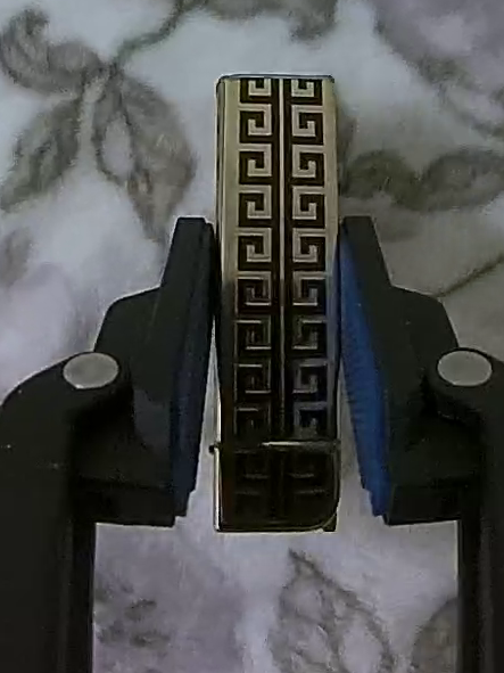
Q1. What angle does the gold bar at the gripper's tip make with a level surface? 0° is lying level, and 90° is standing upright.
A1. 2°

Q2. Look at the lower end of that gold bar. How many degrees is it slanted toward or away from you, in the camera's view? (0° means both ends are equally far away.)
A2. toward me by 4°

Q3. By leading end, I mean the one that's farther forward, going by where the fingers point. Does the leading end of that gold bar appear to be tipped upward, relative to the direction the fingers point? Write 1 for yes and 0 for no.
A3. 1

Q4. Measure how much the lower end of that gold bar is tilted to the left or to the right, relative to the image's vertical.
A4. to the left by 1°

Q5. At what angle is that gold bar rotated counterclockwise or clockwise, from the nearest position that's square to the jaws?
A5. clockwise by 1°

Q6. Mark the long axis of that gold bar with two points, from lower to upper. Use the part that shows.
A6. column 276, row 532 and column 281, row 76

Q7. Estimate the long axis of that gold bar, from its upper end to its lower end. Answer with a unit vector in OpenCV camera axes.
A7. x=-0.02, y=1.00, z=-0.01

